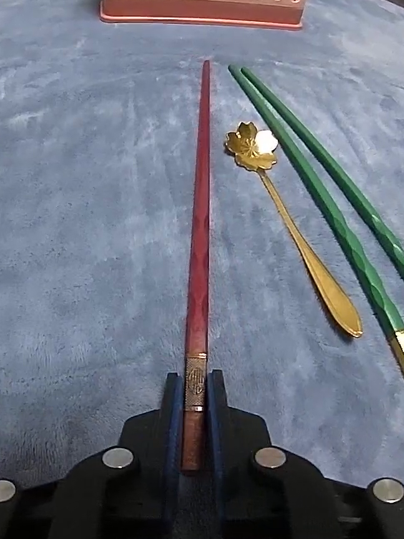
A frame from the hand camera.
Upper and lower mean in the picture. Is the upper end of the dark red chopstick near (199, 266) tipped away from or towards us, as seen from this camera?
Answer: away from us
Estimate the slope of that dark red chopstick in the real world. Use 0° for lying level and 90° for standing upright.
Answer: 0 degrees
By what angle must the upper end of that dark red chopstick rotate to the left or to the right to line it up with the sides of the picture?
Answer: turn it to the left by 2 degrees
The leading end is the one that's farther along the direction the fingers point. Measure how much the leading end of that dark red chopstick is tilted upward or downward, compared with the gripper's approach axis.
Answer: upward by 45 degrees
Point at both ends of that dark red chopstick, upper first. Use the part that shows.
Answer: (206, 60) and (191, 473)
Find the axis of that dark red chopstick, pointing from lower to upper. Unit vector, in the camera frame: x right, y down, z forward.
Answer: [0.03, -0.85, 0.53]
